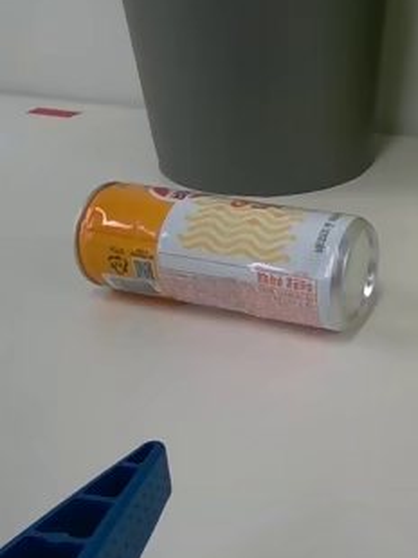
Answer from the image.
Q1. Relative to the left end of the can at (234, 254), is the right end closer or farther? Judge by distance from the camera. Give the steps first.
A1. Ends: right (376, 281); left (76, 224)
Axis, left to right (right, down, forward): (0.85, 0.18, -0.50)
Result: closer

